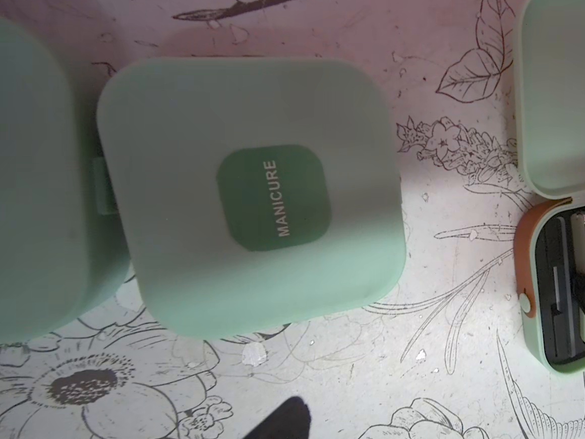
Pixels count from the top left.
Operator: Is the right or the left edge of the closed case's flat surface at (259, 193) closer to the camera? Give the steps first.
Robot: Normal (right, down, forward): x=-0.12, y=0.11, z=-0.99
Result: Right.
